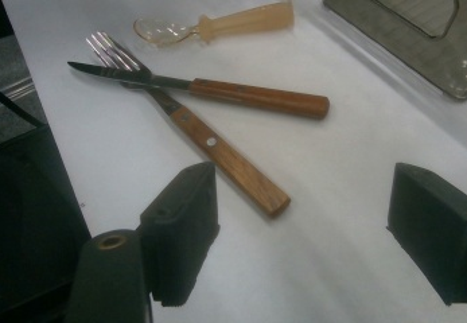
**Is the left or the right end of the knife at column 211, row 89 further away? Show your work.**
Ends: right column 328, row 108; left column 67, row 66
Axis, left to right (right, down, forward): [0.93, 0.19, -0.31]
Result: The left end.

